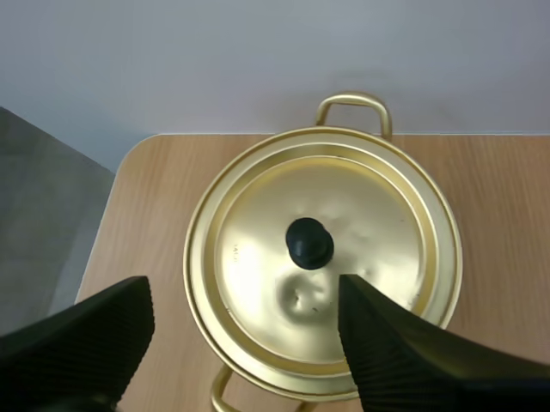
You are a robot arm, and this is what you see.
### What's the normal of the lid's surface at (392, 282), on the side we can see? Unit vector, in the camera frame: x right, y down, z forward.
(-0.23, -0.35, -0.91)

